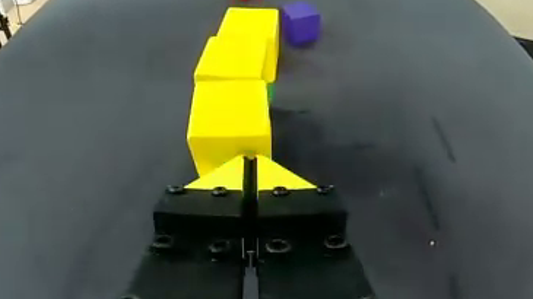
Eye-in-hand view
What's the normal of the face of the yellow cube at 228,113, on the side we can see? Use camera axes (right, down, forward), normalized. [-0.07, -0.57, -0.82]
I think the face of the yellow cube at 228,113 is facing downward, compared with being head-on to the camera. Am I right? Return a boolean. False
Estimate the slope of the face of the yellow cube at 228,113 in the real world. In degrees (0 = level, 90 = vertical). 3°
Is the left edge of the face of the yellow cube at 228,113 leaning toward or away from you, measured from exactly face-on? Away
